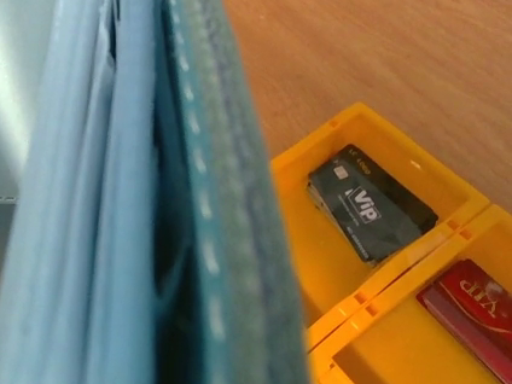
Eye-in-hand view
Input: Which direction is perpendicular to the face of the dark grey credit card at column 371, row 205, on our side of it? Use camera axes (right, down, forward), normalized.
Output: [0.06, -0.39, -0.92]
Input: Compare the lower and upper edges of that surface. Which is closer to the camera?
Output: the lower edge
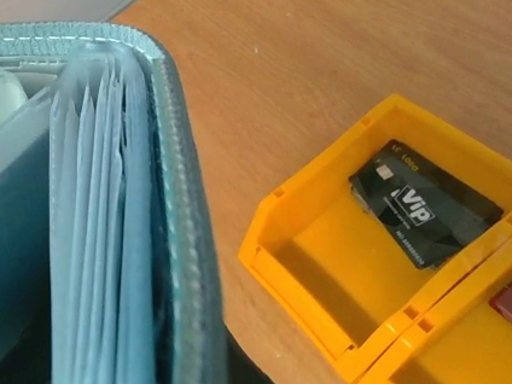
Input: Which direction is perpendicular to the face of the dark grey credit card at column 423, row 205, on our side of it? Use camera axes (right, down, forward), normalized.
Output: [-0.15, -0.39, -0.91]
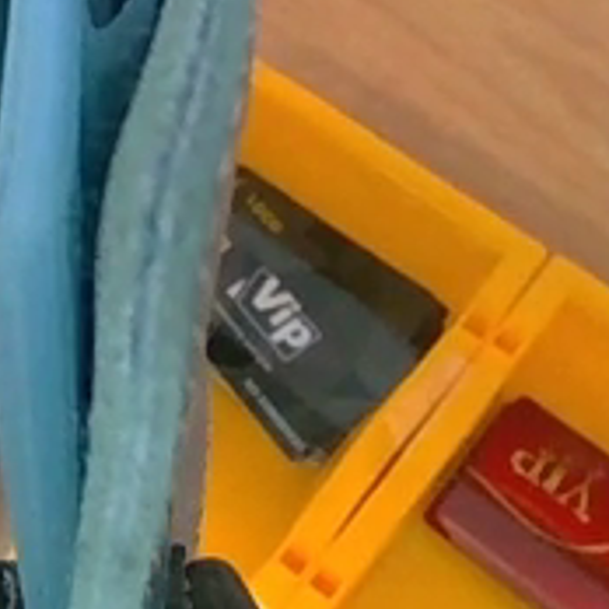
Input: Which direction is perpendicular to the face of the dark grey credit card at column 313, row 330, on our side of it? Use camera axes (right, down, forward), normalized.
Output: [0.16, -0.40, -0.90]
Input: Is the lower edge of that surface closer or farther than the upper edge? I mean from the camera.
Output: closer
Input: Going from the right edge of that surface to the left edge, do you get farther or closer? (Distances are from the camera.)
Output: closer
